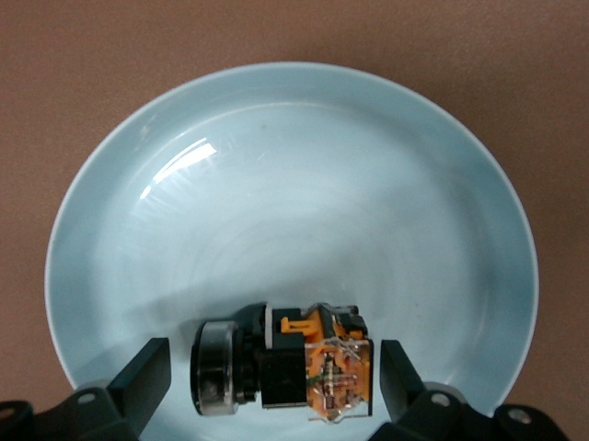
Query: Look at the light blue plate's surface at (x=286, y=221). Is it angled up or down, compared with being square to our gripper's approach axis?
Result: down
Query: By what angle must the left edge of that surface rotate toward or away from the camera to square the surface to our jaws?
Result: 0 degrees
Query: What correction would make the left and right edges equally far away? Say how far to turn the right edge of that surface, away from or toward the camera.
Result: turn it 2 degrees away from the camera
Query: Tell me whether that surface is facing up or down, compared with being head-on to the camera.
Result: down
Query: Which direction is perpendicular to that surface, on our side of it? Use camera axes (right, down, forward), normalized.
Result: [-0.01, 0.27, -0.96]
